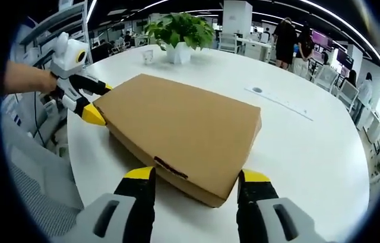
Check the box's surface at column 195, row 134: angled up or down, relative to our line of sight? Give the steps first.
Normal (right, down, forward): [-0.04, -0.72, -0.69]
Result: up
